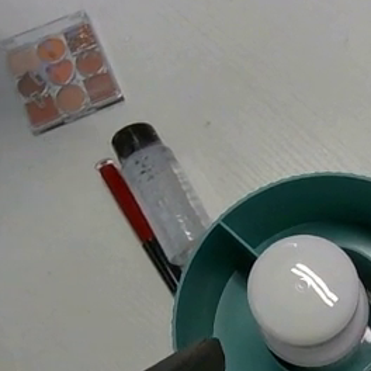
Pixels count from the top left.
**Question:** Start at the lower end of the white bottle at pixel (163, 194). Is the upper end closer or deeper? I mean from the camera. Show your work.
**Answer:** Ends: upper (128, 125); lower (196, 258)
Axis, lower to upper (right, down, forward): (-0.40, -0.82, 0.41)
Result: Deeper.

